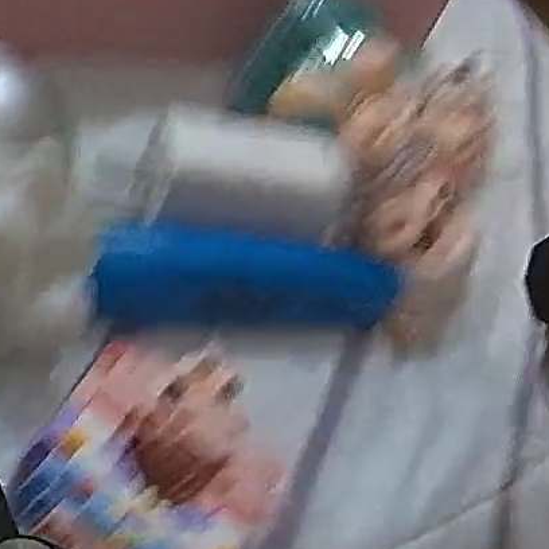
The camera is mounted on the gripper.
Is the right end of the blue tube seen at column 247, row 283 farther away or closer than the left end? farther away
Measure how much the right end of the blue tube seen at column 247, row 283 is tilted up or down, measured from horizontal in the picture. 4 degrees down
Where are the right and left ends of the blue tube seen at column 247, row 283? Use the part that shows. column 403, row 293 and column 88, row 271
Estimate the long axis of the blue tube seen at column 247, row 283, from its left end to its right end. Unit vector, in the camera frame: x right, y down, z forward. (0.85, 0.07, 0.52)
